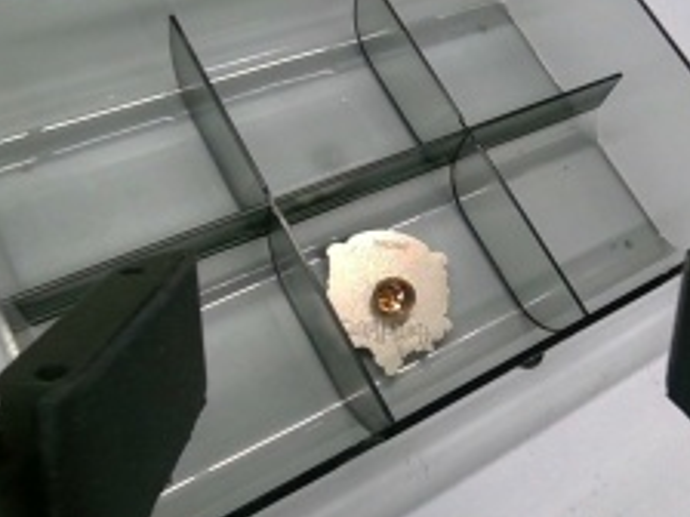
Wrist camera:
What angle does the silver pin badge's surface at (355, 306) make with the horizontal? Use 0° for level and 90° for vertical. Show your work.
Normal (right, down, forward): (0.18, -0.37, -0.91)
Up: (0.22, -0.38, -0.90)
Result: 2°
